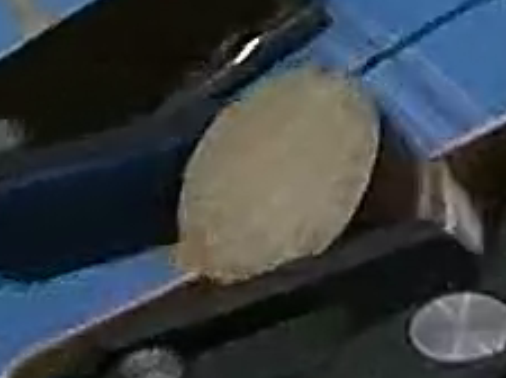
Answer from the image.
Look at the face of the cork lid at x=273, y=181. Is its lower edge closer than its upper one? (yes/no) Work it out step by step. Normal (right, down, forward): [-0.56, -0.49, -0.67]
Result: Yes.
